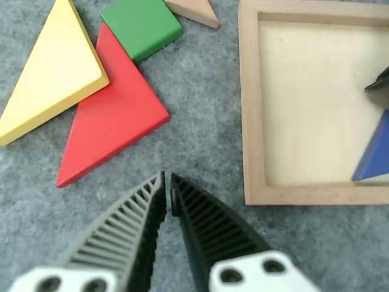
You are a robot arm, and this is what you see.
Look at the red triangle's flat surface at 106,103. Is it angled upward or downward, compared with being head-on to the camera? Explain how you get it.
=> Normal (right, down, forward): x=0.01, y=-0.22, z=-0.98
Result: Up
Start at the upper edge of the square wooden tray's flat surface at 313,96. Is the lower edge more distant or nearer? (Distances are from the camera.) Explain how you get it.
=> Normal (right, down, forward): x=0.08, y=-0.19, z=-0.98
Result: Nearer
